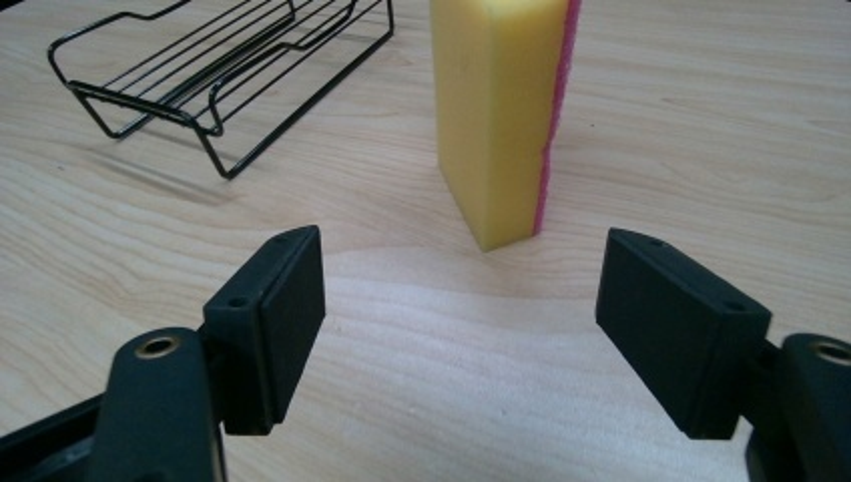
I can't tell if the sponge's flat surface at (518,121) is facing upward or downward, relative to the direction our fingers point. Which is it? Downward
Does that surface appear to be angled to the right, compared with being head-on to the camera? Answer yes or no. Yes
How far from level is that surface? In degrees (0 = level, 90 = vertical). 89 deg
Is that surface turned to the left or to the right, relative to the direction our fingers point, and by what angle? To the right by 14 deg
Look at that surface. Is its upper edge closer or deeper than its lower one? Closer
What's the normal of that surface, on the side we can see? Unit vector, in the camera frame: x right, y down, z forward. [0.21, 0.72, -0.66]
